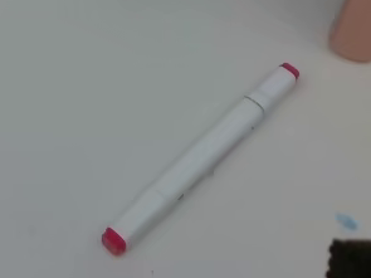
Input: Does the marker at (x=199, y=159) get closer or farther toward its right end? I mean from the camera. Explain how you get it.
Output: Ends: right (x=294, y=67); left (x=107, y=249)
Axis, left to right (right, down, forward): [0.65, -0.62, 0.44]
Result: Farther
